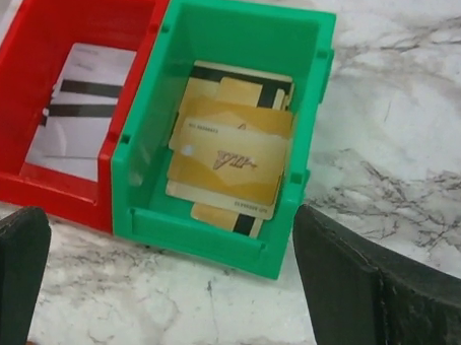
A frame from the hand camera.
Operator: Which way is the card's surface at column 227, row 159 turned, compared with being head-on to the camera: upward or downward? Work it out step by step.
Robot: Normal (right, down, forward): (-0.05, -0.26, -0.96)
Result: upward
